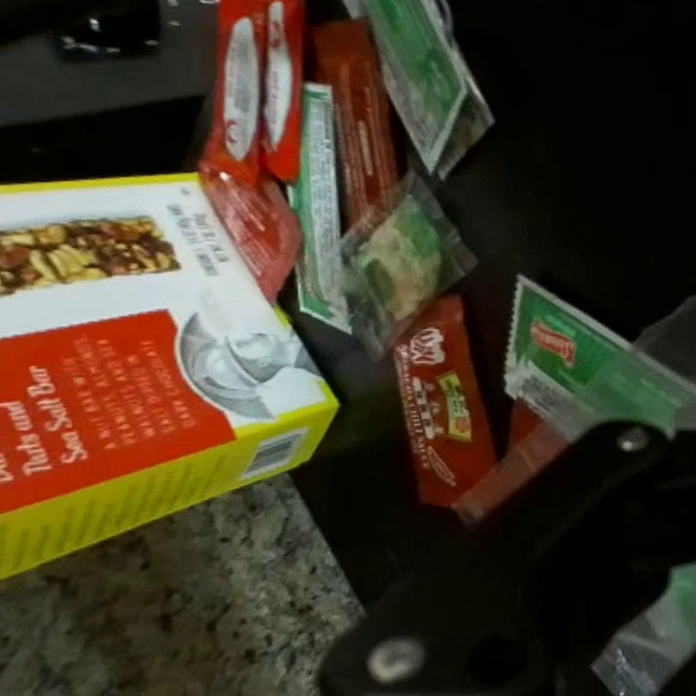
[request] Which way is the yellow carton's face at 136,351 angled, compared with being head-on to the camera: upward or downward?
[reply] Upward
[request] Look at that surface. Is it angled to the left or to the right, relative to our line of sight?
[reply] To the right
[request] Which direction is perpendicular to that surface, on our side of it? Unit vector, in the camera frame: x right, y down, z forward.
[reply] (0.32, -0.54, -0.78)
